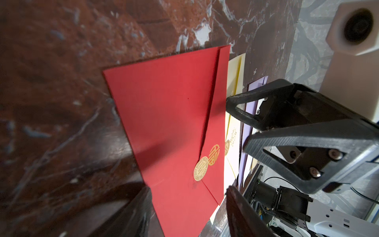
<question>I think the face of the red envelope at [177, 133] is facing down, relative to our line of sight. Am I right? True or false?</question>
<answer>true</answer>
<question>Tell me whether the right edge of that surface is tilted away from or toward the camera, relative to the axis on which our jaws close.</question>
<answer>away</answer>
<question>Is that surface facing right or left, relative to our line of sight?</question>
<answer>right</answer>
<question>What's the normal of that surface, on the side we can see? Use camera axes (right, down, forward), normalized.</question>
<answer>x=0.74, y=0.23, z=-0.63</answer>
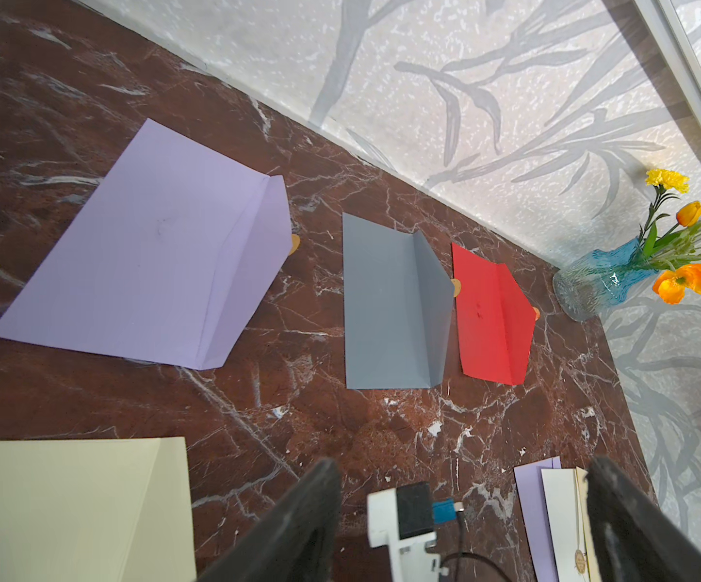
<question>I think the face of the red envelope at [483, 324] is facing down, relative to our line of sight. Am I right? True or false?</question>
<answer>false</answer>
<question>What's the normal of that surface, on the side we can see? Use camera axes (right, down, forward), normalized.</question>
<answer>x=0.41, y=-0.43, z=-0.81</answer>
